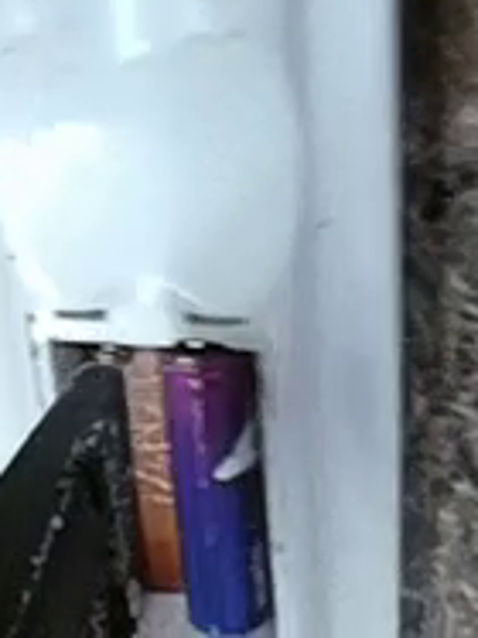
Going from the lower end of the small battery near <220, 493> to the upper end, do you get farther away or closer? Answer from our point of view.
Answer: Closer
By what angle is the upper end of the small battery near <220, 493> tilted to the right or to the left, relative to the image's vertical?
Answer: Left by 6°
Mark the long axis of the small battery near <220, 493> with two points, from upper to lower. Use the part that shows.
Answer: <207, 350> and <234, 637>
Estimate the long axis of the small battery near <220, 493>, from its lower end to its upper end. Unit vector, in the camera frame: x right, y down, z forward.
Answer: (-0.05, -0.85, -0.52)
